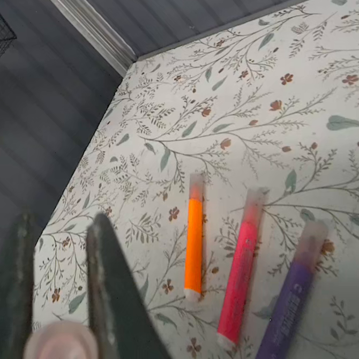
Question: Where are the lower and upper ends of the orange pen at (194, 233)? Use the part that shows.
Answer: (192, 301) and (197, 172)

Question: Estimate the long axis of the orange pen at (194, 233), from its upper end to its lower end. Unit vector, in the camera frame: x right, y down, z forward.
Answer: x=-0.11, y=0.78, z=-0.62

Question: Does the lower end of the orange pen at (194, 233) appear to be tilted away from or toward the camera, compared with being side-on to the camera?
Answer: Toward

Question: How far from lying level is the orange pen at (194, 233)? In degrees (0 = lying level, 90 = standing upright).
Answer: 1°

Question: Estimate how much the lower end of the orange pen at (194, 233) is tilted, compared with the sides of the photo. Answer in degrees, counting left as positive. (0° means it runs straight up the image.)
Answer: 2

